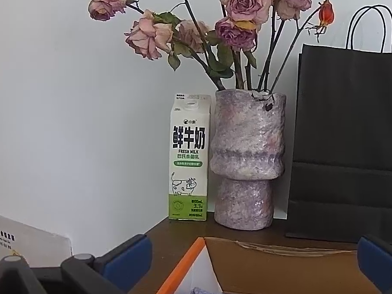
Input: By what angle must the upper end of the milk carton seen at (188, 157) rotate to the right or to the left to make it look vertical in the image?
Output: turn it left by 2°
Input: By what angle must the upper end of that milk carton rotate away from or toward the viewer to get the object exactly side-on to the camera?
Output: turn it away from the viewer by 6°
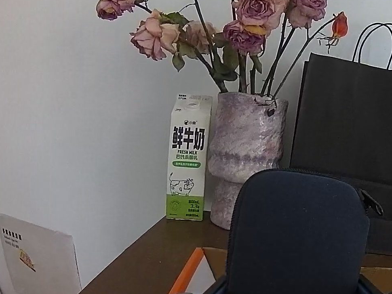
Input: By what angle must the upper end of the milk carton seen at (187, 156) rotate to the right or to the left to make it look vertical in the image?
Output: turn it left by 4°
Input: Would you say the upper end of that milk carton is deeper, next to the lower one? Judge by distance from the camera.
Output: nope
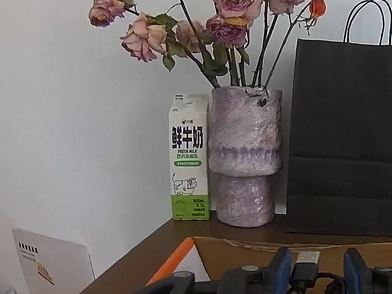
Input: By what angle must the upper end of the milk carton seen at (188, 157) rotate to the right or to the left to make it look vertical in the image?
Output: turn it right by 3°
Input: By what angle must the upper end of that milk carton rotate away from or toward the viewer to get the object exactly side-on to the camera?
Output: turn it away from the viewer by 6°
